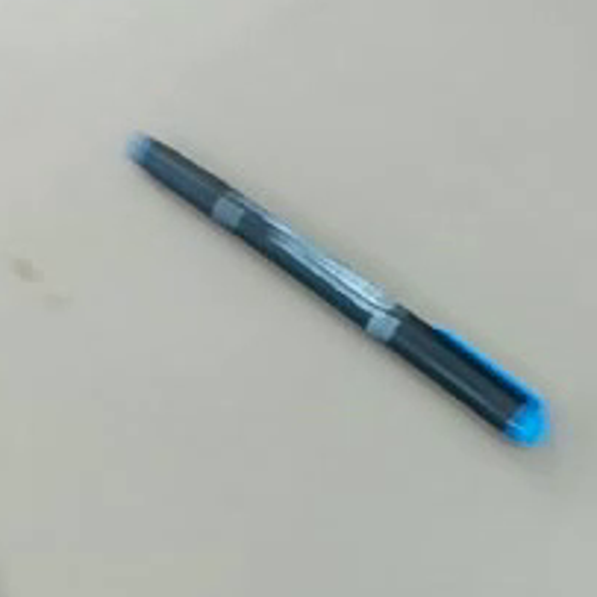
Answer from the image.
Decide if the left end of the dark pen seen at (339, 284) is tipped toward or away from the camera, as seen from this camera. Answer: away from the camera
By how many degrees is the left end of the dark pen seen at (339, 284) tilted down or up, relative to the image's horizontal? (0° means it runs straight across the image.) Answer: up by 35 degrees
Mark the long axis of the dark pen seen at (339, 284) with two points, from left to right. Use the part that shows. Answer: (131, 142) and (543, 433)
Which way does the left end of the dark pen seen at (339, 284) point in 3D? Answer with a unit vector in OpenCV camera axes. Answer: (-0.77, -0.56, 0.30)
